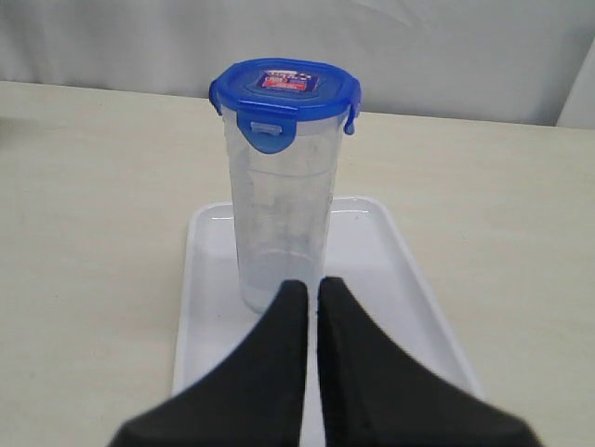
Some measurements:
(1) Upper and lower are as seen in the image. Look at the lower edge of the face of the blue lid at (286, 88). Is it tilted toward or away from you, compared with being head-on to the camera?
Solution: toward
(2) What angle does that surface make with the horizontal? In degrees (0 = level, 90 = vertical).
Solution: 2 degrees
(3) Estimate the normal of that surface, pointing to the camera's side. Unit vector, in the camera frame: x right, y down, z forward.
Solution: [0.05, -0.79, -0.61]
